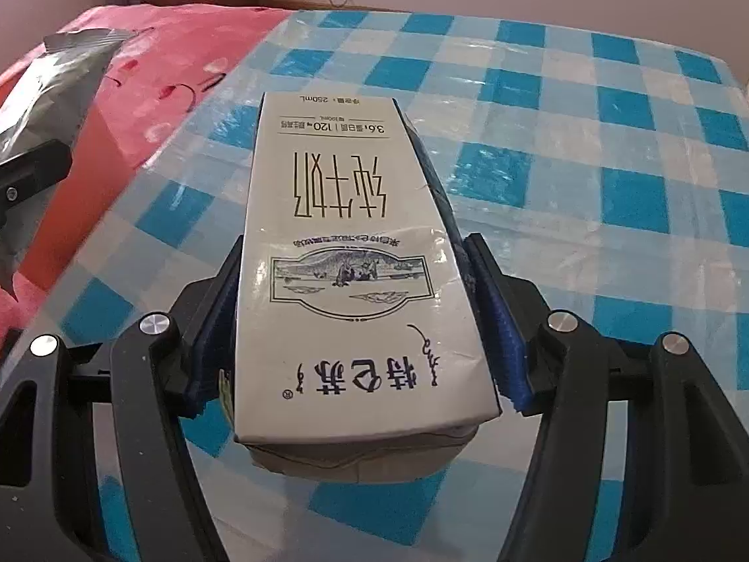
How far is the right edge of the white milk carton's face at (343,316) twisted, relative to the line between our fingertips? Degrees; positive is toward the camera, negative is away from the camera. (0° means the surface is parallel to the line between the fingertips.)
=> -4
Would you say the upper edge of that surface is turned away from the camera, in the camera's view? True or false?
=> true
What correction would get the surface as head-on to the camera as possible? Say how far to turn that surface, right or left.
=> turn it left by 2°
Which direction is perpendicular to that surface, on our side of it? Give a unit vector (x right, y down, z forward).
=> [0.09, -0.52, -0.85]
